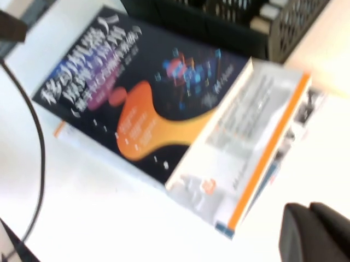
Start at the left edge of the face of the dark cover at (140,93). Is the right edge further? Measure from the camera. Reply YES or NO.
NO
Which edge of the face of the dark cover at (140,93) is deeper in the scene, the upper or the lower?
the upper edge
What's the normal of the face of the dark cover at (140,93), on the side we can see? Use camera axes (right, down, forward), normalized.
(-0.29, -0.38, -0.88)
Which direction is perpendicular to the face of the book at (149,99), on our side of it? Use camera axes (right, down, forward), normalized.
(-0.29, -0.38, -0.88)
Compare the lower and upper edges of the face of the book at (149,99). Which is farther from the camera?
the upper edge
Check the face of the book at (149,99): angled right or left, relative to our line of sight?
left
